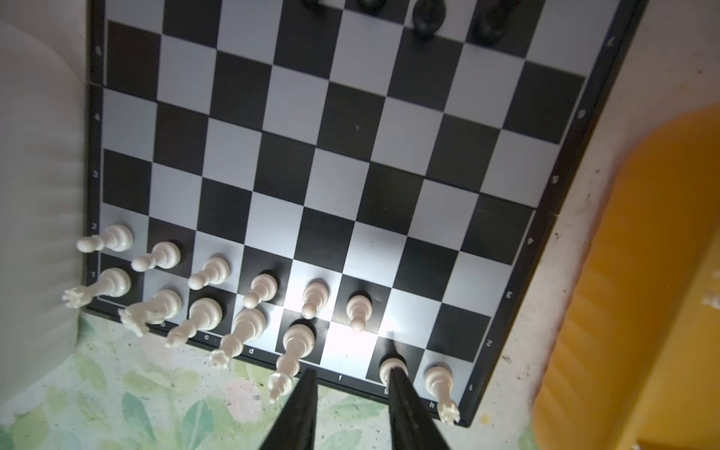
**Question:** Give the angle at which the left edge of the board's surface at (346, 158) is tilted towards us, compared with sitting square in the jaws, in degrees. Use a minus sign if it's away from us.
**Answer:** -5

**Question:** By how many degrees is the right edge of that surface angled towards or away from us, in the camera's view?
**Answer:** Towards by 6 degrees.

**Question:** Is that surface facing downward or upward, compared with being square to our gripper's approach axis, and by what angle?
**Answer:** Up by 15 degrees.

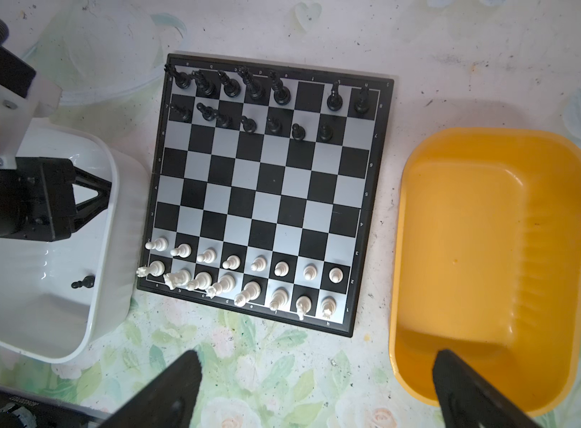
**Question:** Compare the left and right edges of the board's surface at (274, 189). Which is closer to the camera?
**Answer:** Right.

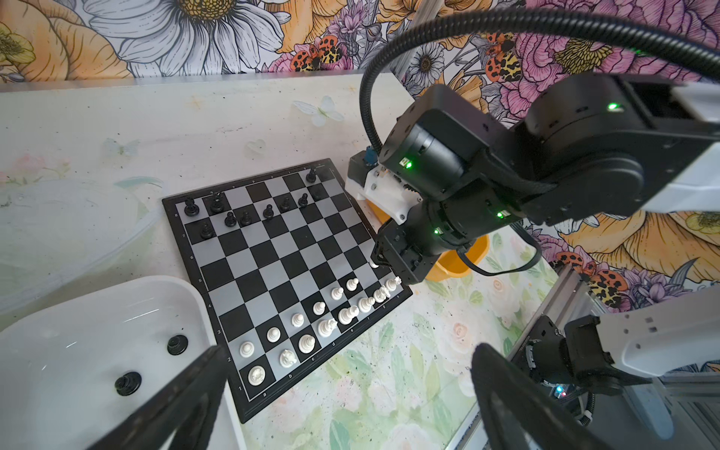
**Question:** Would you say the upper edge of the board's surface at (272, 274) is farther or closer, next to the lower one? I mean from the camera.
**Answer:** Farther.

